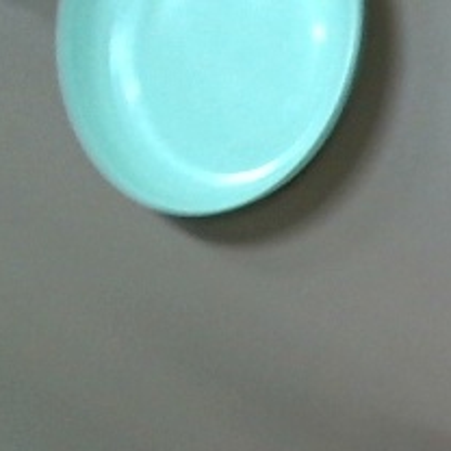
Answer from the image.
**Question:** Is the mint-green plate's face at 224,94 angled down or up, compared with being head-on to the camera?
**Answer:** up

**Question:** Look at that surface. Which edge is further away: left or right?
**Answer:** the left edge

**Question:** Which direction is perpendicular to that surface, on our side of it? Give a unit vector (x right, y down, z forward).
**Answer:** (-0.64, -0.24, -0.73)

